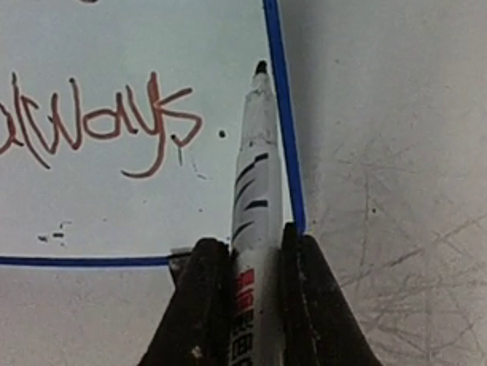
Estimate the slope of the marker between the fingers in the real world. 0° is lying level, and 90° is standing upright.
25°
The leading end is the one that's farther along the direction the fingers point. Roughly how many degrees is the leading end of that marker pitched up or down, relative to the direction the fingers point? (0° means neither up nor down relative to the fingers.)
6° down
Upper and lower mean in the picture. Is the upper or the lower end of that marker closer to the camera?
lower
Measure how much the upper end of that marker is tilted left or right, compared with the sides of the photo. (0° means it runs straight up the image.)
2° right
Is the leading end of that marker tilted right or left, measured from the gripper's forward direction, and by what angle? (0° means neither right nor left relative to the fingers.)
2° right
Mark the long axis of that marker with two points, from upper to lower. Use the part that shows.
261,61 and 252,365
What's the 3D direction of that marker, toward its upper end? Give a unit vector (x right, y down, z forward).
x=0.04, y=-0.66, z=0.75
